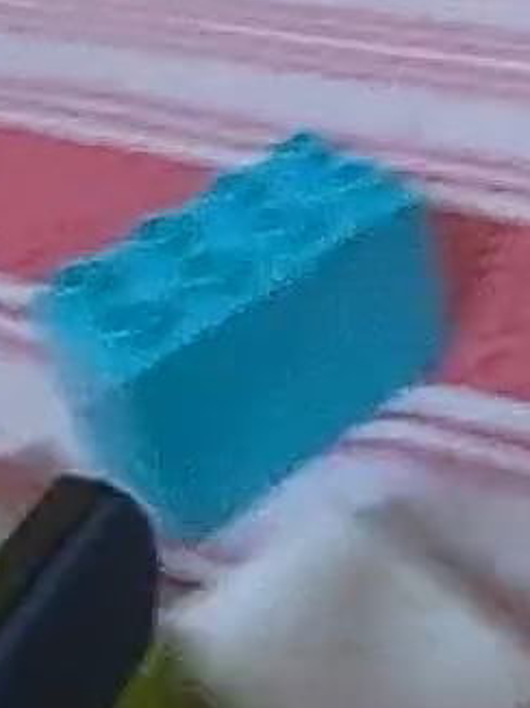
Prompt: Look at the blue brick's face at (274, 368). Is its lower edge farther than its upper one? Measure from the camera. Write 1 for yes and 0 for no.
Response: 1

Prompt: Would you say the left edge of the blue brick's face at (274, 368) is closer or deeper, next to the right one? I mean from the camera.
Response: closer

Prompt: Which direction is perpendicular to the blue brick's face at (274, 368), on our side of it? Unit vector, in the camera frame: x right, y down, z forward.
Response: x=0.58, y=0.41, z=-0.70

